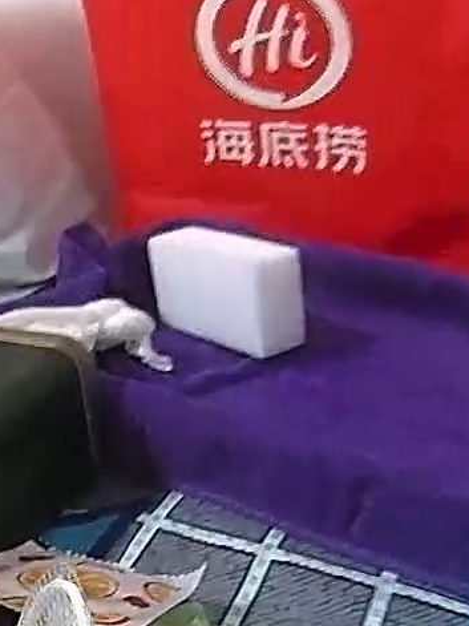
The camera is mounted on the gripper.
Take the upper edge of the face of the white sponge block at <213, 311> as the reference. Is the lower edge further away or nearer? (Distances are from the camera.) further away
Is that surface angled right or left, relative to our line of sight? left
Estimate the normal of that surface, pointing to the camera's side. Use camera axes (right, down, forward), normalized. [-0.73, 0.20, -0.66]
